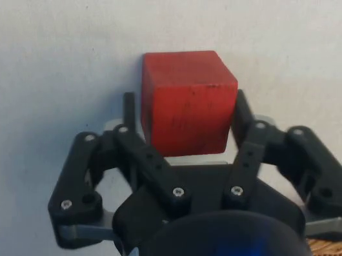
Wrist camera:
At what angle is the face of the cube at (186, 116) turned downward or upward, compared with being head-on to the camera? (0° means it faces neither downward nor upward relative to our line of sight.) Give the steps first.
Normal (right, down, forward): x=0.11, y=0.48, z=-0.87
Result: 27° downward

